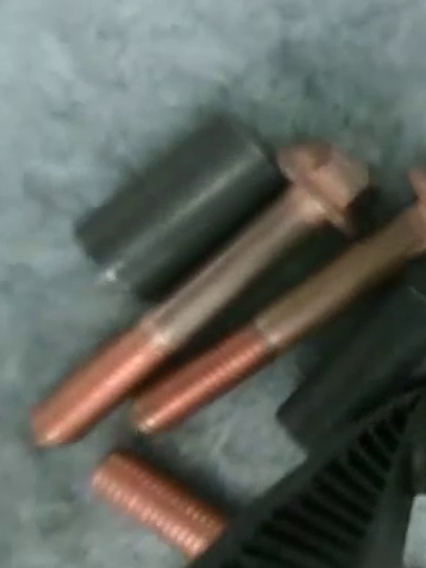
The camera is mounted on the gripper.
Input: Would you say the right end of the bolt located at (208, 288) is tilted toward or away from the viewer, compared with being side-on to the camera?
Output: toward
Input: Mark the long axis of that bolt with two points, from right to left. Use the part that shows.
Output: (354, 157) and (36, 443)
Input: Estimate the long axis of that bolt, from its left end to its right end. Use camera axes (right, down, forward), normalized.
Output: (0.67, -0.65, -0.37)
